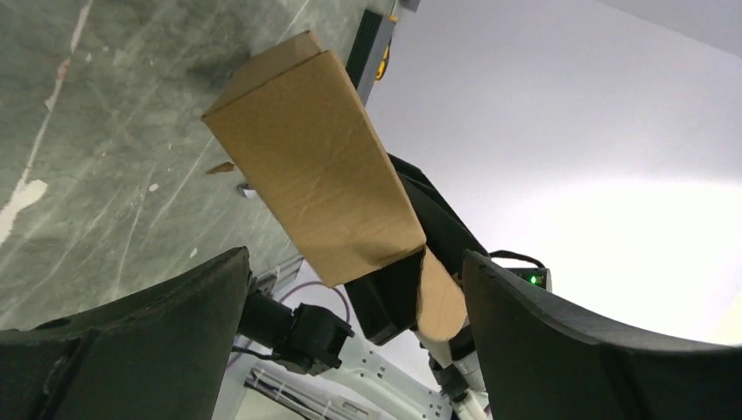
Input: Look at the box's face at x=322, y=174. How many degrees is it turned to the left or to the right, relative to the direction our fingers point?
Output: Right by 8 degrees.
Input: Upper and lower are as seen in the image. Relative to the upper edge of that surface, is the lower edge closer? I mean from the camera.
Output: Nope.
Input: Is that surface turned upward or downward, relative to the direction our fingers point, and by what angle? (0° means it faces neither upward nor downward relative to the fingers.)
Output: Up by 23 degrees.
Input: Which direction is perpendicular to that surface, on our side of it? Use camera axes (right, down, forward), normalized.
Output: [0.12, 0.45, -0.88]
